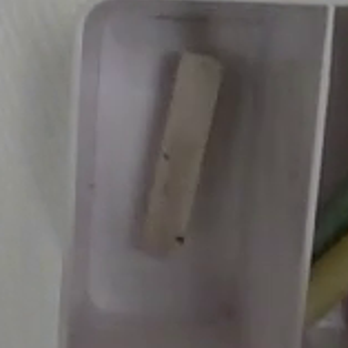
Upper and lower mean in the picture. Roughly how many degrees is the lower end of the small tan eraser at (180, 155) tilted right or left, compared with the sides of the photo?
left by 12 degrees
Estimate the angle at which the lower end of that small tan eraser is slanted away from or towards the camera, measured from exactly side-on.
away by 16 degrees
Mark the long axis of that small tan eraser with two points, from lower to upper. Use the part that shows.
(160, 255) and (201, 54)
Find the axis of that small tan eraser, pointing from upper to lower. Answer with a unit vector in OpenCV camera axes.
(-0.19, 0.94, 0.29)
